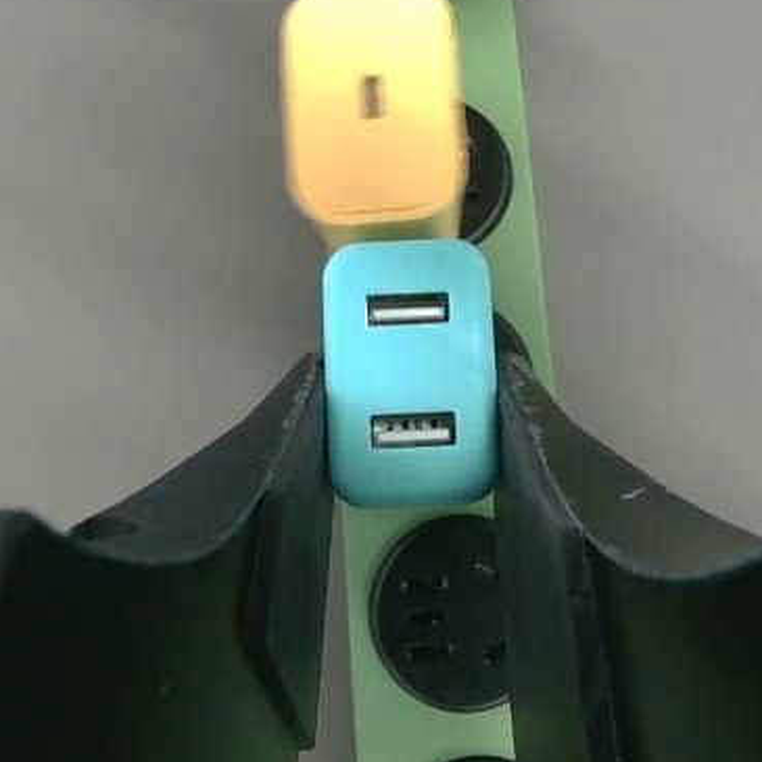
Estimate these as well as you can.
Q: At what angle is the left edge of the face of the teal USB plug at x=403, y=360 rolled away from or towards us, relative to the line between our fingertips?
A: 0°
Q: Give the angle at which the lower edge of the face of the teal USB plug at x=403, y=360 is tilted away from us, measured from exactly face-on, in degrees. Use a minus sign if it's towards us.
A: -5
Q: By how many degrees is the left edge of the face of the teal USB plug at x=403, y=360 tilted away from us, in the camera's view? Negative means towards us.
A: 1
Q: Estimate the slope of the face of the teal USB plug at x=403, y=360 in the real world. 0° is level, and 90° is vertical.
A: 0°
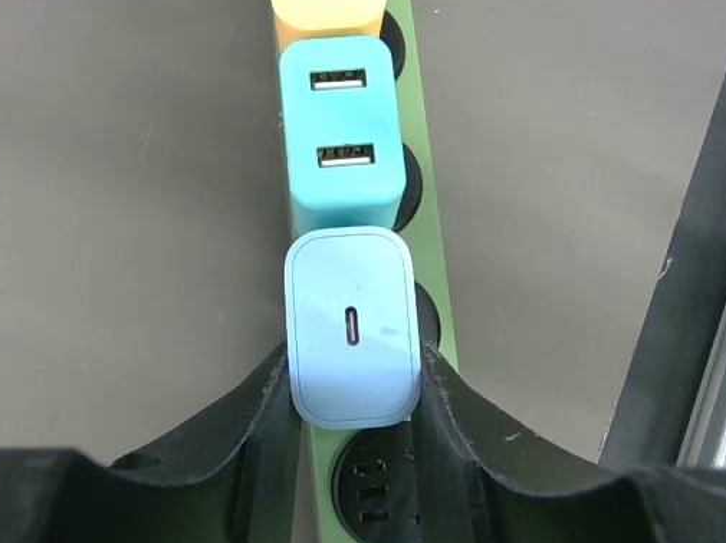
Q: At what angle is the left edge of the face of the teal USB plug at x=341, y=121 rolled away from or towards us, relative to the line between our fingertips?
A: 5° towards
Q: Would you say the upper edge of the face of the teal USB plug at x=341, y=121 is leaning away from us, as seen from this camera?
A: yes
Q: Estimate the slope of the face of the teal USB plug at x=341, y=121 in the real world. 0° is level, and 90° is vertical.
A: 0°
